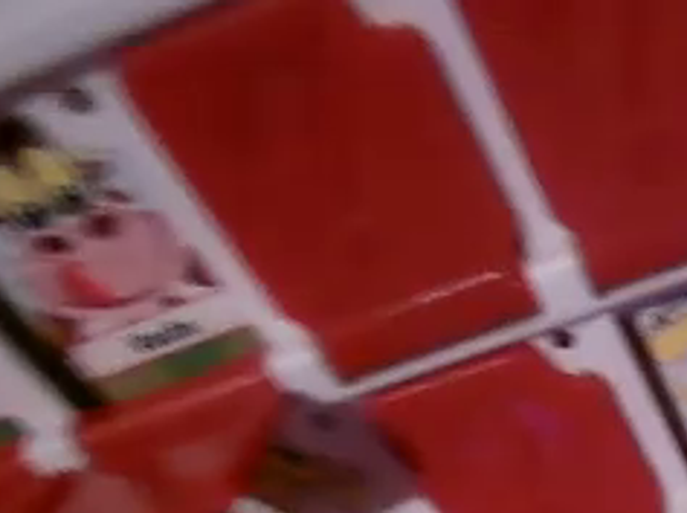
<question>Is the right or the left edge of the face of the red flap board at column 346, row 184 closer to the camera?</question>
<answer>right</answer>
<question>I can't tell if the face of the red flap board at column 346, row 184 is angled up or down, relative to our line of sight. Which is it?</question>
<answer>down</answer>
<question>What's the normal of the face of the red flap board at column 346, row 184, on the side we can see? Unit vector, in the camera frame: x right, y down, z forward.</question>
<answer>[-0.14, 0.39, -0.91]</answer>
